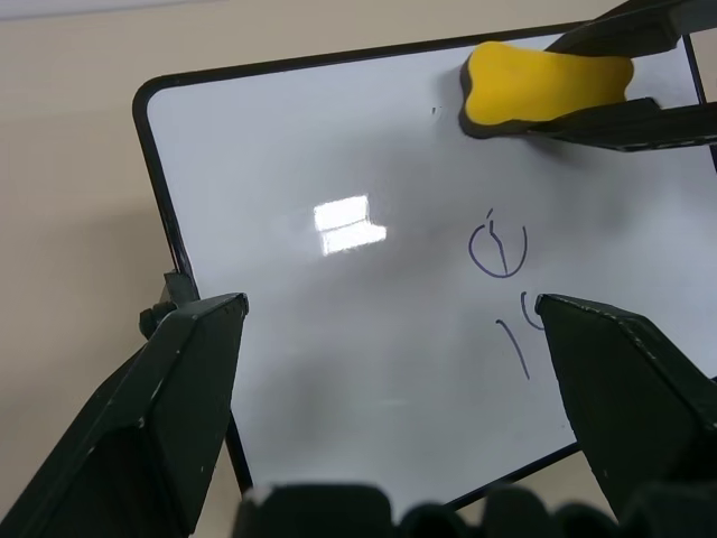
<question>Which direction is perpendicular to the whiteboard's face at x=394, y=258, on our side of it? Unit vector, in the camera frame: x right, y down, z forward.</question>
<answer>[0.30, -0.04, -0.95]</answer>
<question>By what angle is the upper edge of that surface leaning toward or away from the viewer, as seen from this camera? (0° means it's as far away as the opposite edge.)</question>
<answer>4 degrees away</answer>
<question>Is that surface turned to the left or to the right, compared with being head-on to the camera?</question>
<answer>right</answer>
